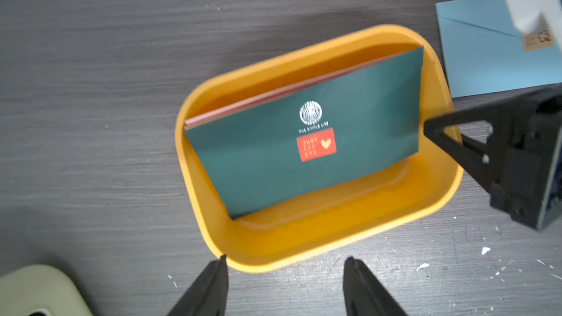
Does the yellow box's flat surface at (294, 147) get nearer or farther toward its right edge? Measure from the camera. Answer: farther
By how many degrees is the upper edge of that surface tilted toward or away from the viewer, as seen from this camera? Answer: toward the viewer by 29°
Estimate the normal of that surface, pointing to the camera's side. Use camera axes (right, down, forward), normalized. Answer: (0.15, 0.51, -0.85)
